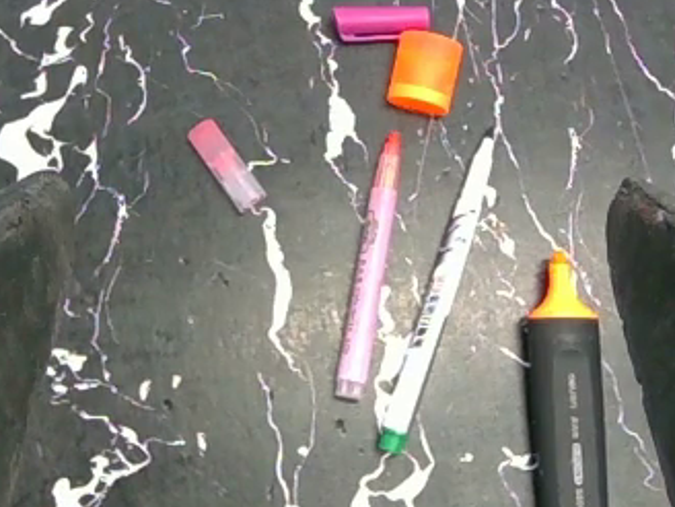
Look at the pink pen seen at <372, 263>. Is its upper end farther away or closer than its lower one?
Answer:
farther away
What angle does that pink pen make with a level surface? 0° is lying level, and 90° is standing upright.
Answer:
0 degrees
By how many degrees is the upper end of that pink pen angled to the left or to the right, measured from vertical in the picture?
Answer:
9 degrees right
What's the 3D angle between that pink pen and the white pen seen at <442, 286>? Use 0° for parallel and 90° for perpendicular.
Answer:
11 degrees
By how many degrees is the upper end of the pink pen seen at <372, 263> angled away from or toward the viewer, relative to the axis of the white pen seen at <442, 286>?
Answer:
3 degrees toward
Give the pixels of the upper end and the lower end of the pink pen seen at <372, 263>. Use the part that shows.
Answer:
<393, 132> and <349, 400>
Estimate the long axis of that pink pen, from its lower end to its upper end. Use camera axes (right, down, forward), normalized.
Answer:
[0.17, -0.96, 0.20]
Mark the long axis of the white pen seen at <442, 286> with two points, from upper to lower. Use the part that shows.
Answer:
<494, 129> and <387, 453>
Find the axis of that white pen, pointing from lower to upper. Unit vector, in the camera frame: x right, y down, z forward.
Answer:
[0.35, -0.90, 0.25]
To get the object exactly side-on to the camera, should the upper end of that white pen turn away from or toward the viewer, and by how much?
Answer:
turn it 15 degrees toward the viewer
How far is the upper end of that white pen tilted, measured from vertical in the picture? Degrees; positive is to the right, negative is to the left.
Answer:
18
